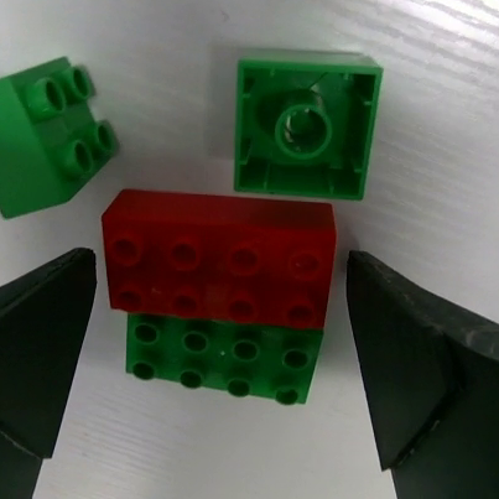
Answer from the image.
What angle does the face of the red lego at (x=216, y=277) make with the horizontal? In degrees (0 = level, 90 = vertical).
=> 2 degrees
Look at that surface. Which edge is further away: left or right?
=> left
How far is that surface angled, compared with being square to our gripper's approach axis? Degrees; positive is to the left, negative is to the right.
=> 7
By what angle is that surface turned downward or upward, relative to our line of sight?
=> down by 32 degrees
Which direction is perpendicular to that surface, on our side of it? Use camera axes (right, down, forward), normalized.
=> x=-0.09, y=0.48, z=-0.87
